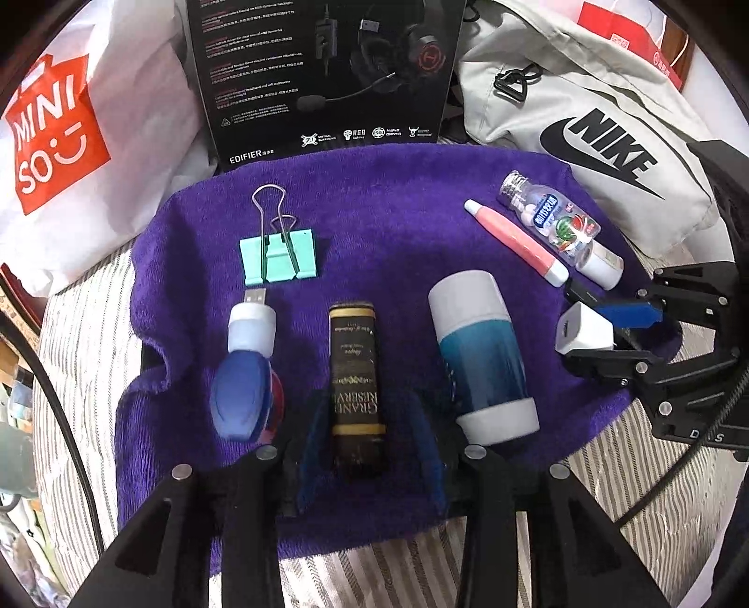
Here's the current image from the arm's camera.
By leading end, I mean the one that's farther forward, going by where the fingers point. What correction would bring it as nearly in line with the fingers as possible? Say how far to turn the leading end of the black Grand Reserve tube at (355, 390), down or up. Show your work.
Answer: Ends: upper (349, 302); lower (363, 478)
Axis, lower to upper (right, down, forward): (-0.09, -0.87, 0.49)
Fingers: (-0.03, -0.19, 0.98)
Result: turn it 49 degrees down
